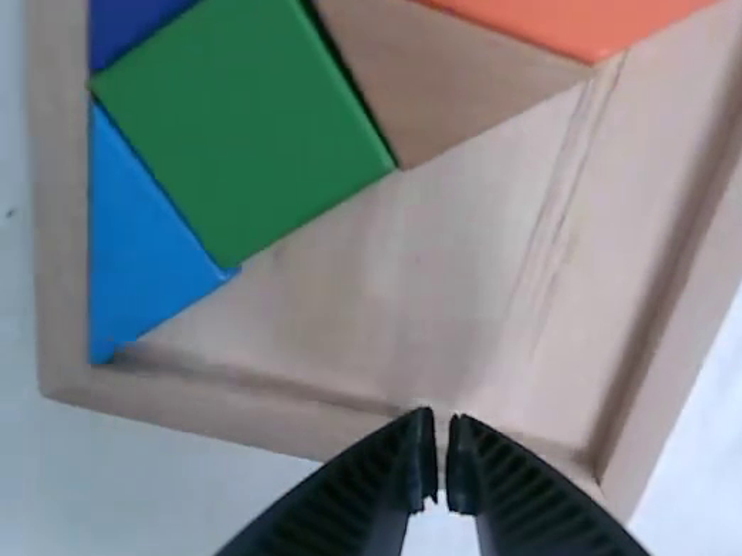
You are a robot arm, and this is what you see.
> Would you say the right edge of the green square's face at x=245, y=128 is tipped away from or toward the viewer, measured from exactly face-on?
toward the viewer
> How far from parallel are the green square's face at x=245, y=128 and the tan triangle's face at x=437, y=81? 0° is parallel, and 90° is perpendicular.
4°
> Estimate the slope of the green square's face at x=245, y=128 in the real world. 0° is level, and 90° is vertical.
3°
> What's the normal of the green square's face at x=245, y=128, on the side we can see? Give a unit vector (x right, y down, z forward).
x=-0.18, y=0.36, z=-0.92
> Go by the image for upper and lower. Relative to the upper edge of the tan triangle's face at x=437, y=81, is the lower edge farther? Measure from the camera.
yes
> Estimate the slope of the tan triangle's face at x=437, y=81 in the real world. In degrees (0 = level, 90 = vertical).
7°
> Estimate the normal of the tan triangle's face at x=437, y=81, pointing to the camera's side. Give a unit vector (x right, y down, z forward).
x=-0.16, y=0.42, z=-0.89
